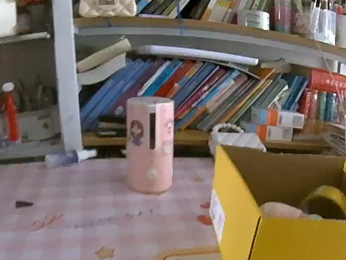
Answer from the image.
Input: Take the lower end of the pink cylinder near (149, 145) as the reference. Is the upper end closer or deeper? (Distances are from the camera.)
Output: closer
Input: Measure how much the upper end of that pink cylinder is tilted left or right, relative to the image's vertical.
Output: 1° right
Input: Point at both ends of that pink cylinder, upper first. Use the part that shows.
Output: (150, 96) and (149, 193)
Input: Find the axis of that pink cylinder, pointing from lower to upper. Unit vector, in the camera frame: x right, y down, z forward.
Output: [0.04, -0.97, -0.23]
